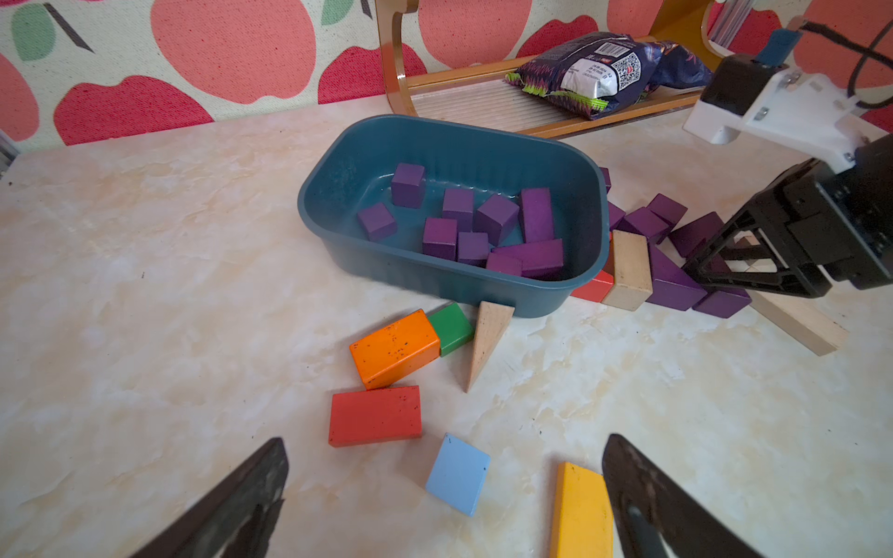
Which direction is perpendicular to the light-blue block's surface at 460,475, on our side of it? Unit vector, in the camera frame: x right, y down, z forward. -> [0.00, -0.56, -0.83]
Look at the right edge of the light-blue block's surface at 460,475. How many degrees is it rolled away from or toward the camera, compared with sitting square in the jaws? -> 0°
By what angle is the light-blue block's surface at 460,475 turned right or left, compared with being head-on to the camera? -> Right by 2°
